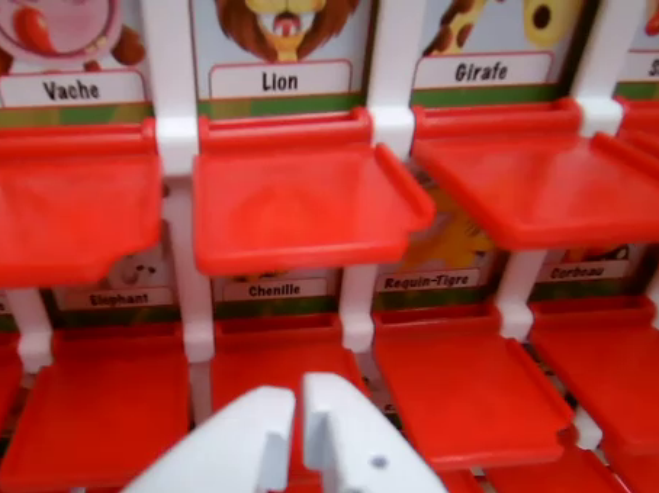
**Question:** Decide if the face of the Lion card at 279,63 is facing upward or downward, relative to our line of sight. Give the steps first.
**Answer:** Normal (right, down, forward): [0.19, 0.53, -0.83]
Result: down

